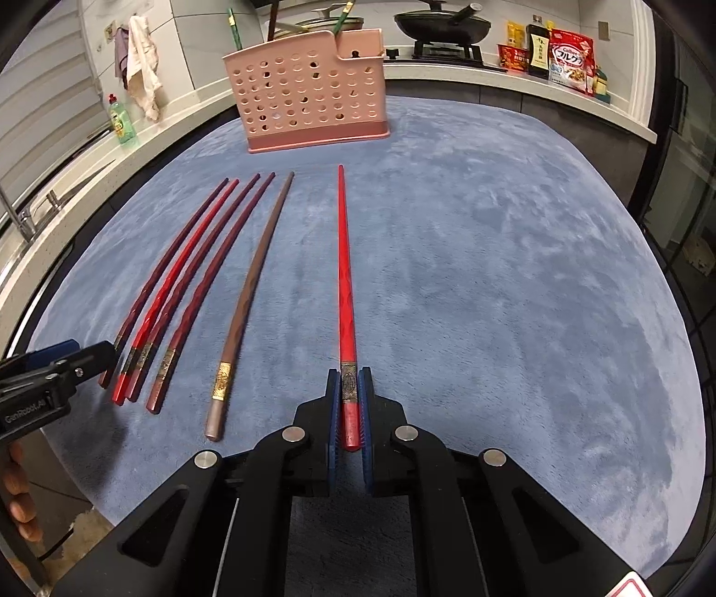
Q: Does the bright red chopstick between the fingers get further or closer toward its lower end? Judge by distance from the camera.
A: closer
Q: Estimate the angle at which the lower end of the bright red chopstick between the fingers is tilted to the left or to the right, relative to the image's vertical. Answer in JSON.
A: {"direction": "right", "degrees": 2}
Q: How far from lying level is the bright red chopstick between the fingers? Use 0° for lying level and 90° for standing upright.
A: 0 degrees
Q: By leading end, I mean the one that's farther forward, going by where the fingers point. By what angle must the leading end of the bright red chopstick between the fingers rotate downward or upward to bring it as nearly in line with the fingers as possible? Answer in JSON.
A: {"turn": "down", "degrees": 38}
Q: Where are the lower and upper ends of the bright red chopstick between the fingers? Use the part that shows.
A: 352,451 and 340,165
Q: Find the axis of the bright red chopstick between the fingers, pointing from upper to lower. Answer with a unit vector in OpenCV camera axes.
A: x=0.06, y=0.78, z=-0.62
